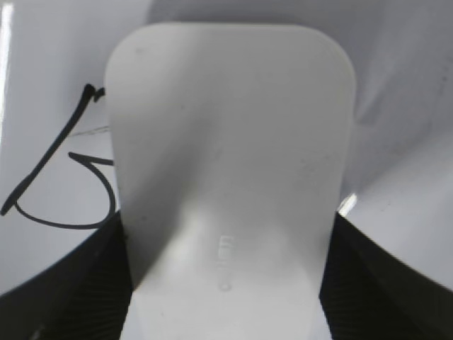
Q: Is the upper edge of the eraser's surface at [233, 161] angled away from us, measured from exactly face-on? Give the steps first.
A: Normal (right, down, forward): (-0.02, 0.38, -0.93)
Result: Nope.
